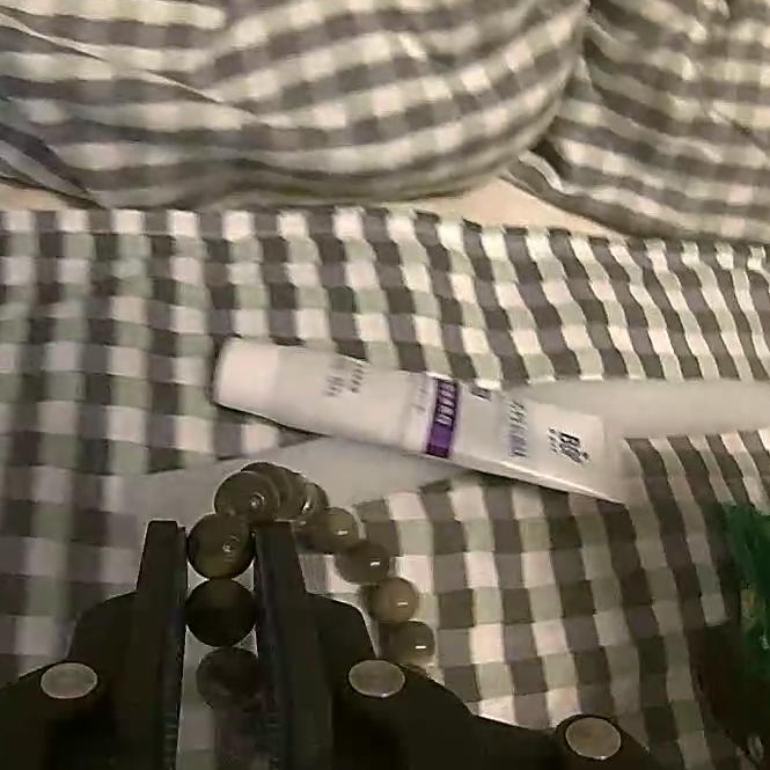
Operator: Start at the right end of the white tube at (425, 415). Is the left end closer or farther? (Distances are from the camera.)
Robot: Closer.
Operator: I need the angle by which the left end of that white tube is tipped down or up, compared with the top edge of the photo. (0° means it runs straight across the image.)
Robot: 13° up.
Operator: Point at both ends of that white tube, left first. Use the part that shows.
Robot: (216, 366) and (632, 463)
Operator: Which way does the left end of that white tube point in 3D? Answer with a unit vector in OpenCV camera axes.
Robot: (-0.97, -0.22, -0.09)
